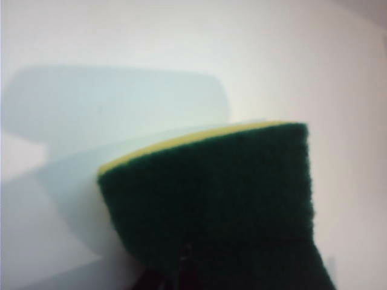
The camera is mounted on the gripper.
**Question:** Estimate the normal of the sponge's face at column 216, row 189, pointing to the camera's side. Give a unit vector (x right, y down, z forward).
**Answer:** [0.33, -0.12, -0.94]

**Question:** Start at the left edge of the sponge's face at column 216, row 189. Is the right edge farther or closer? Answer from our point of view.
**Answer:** Farther

